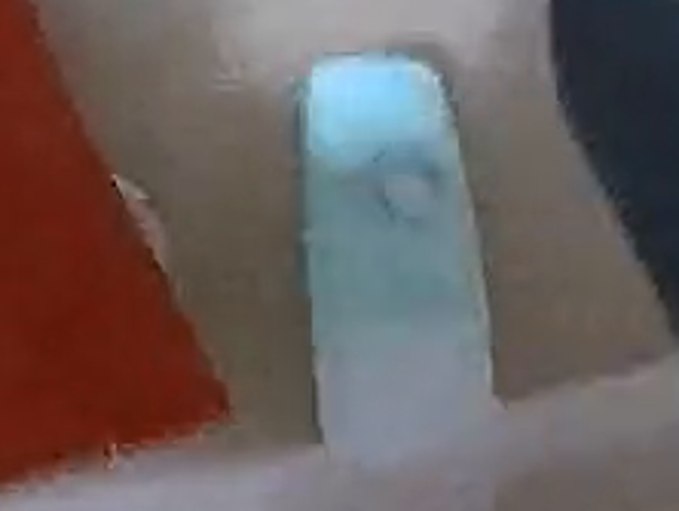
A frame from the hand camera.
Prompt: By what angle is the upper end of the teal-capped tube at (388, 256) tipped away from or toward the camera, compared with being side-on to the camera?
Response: 21° away

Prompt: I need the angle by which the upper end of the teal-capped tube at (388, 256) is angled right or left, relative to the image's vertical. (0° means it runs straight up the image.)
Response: 7° left

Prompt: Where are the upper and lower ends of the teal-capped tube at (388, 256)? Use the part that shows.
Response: (362, 52) and (410, 458)

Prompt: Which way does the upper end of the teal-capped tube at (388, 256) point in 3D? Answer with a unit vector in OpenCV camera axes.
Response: [-0.11, -0.93, 0.36]

